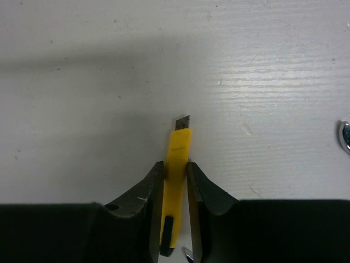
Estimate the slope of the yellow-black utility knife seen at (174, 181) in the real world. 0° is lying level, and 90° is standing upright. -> 3°.
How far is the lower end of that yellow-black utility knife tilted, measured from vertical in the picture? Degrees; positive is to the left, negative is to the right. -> 6
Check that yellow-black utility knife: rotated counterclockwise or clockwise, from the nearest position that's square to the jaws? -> Clockwise.
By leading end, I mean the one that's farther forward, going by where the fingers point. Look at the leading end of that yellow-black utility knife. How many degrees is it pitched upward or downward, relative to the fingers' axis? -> 50° upward.
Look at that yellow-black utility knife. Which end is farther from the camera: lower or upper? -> The lower end.
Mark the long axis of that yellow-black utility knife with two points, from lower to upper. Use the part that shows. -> (166, 256) and (182, 115)
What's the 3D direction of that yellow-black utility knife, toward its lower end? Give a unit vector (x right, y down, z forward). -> (-0.11, 0.98, 0.14)
